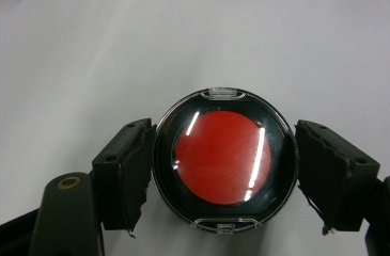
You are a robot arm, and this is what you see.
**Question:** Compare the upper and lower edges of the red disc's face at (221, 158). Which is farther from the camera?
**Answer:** upper

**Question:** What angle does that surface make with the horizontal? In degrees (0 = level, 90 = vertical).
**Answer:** 1°

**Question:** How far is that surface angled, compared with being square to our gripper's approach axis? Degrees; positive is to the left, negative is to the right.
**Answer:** -1

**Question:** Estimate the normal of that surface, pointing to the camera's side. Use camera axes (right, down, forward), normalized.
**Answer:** (-0.01, -0.32, -0.95)

